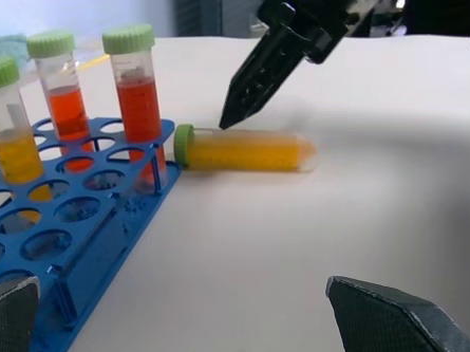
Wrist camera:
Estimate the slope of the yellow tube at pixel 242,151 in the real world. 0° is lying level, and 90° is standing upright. 2°.
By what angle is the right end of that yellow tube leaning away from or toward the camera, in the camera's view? 7° toward the camera.
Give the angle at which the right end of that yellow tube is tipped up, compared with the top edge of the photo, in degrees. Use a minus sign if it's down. -2
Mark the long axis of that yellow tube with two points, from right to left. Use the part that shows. 314,154 and 174,149
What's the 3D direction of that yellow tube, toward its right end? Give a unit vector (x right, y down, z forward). (0.99, 0.07, -0.13)
